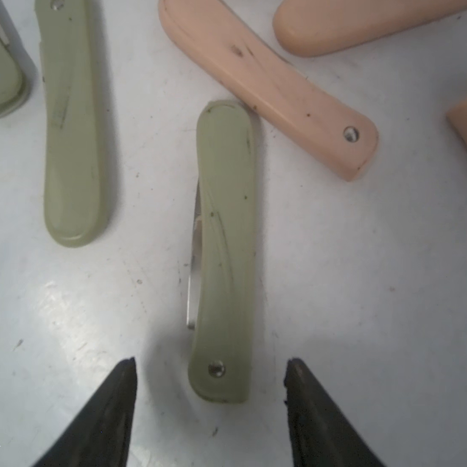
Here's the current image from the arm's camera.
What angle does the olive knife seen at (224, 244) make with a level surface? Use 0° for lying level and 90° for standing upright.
2°
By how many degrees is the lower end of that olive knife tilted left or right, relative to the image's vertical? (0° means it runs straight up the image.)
3° left
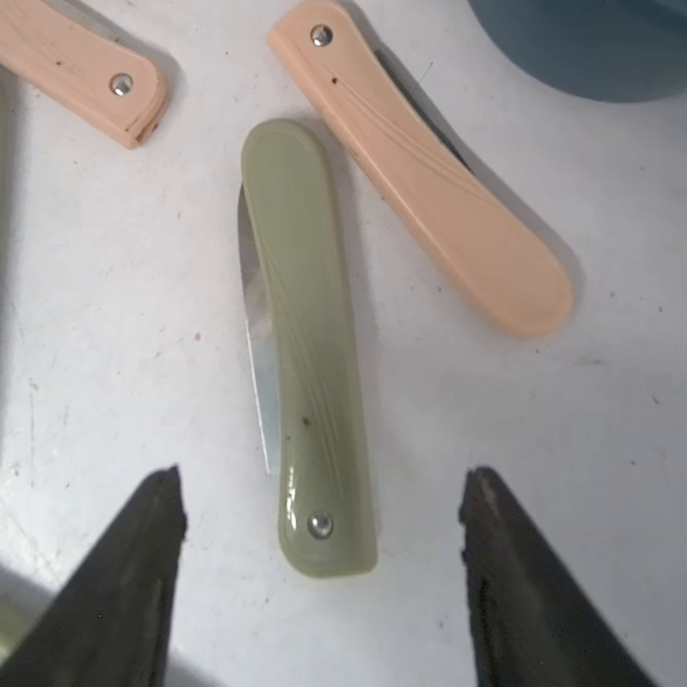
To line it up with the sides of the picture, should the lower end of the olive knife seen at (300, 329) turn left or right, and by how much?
Turn it 8° left
